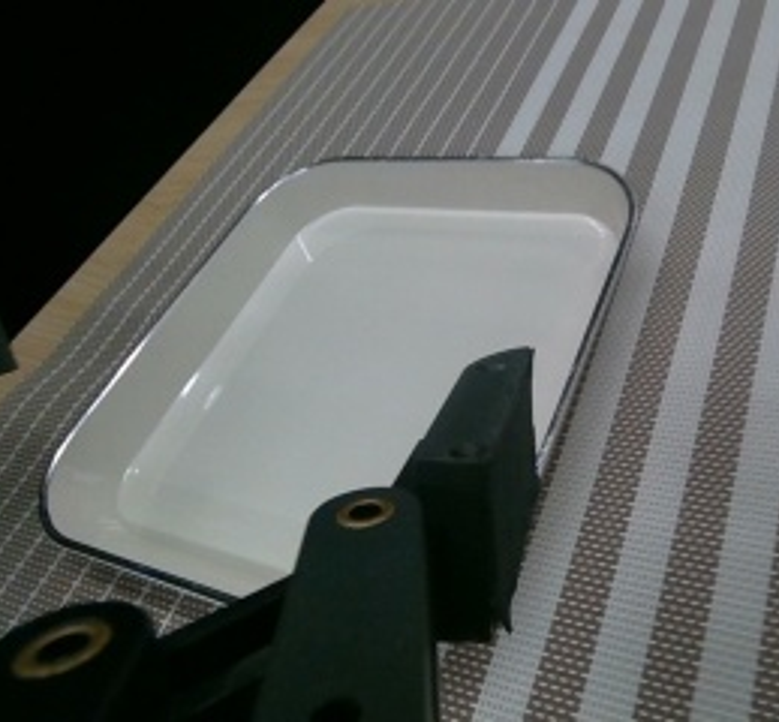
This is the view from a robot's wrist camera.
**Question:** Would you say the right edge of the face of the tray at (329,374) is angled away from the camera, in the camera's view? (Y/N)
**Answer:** N

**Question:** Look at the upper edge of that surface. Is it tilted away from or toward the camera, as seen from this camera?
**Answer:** Away from the camera

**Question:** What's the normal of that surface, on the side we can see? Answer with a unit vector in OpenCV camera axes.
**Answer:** [-0.48, -0.55, -0.68]

